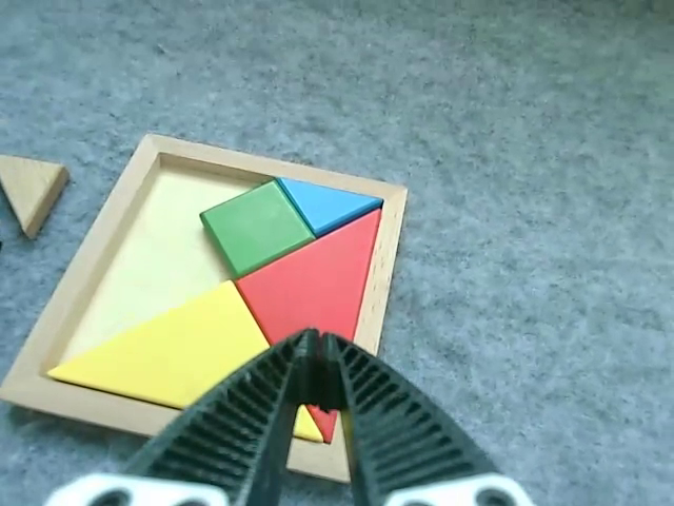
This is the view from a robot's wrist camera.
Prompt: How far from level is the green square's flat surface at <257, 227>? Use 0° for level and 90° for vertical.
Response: 1°

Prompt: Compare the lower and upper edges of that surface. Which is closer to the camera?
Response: the lower edge

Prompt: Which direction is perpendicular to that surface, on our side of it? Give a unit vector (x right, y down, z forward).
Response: (0.05, -0.51, -0.86)

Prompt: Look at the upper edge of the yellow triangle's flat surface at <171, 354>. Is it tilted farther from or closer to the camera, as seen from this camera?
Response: farther from the camera

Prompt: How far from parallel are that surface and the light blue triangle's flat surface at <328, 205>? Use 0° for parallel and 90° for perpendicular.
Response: 2°

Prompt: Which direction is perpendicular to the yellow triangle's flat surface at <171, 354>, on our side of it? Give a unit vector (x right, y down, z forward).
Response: (0.05, -0.50, -0.87)

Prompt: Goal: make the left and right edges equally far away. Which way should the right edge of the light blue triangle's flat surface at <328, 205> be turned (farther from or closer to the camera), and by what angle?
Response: turn it closer to the camera by 3°

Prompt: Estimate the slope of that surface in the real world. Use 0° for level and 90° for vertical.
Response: 2°

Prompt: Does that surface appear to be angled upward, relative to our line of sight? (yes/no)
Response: yes

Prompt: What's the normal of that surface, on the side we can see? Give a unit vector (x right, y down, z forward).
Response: (0.06, -0.52, -0.85)

